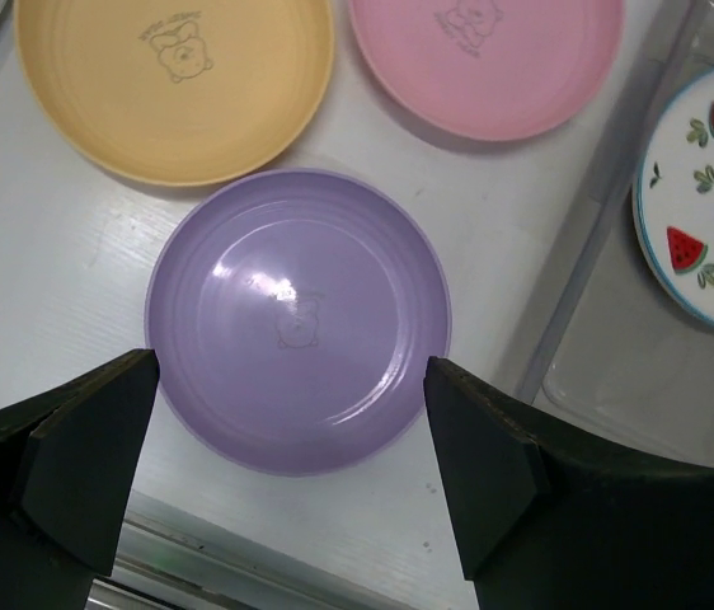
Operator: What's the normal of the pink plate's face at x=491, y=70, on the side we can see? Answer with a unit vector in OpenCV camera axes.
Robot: x=0.21, y=-0.01, z=-0.98
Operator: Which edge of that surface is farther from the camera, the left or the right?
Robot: right
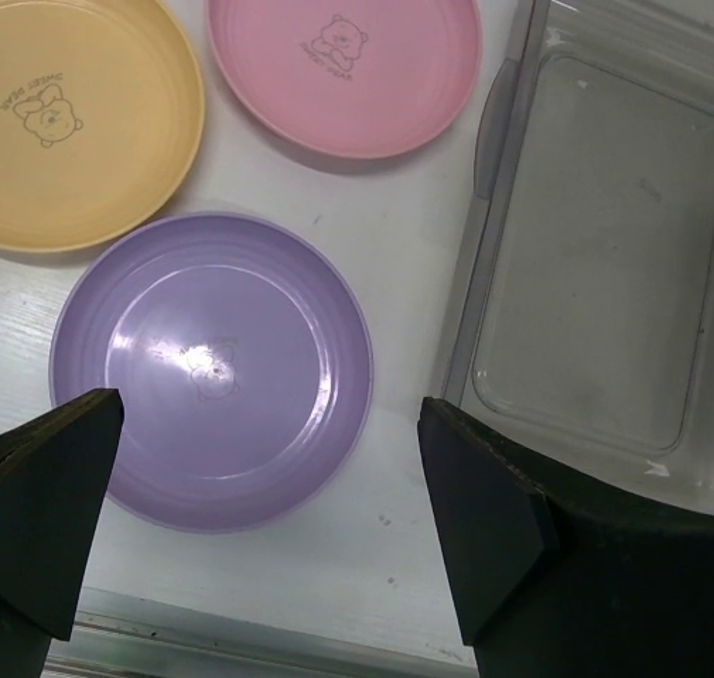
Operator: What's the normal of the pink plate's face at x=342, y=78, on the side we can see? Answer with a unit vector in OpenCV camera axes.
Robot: x=0.30, y=-0.10, z=-0.95
